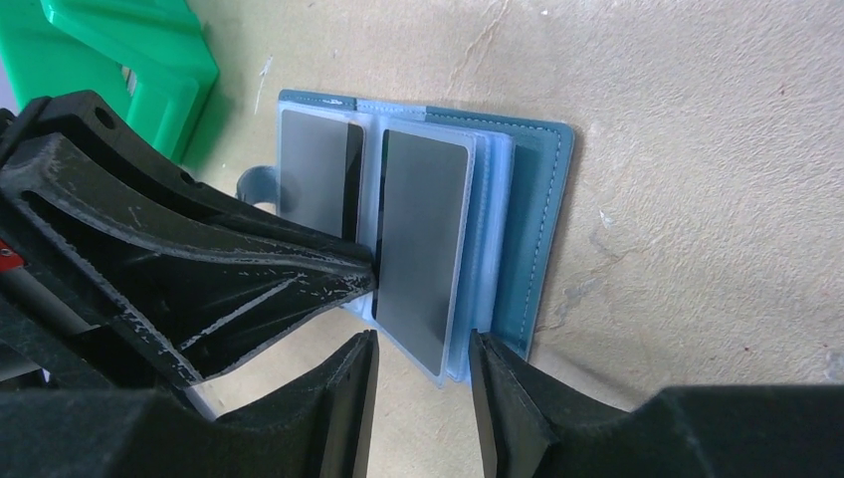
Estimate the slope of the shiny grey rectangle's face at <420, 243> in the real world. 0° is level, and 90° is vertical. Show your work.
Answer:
Normal (right, down, forward): x=-0.76, y=0.13, z=-0.64
Up: x=-0.64, y=0.14, z=-0.75
Result: 10°
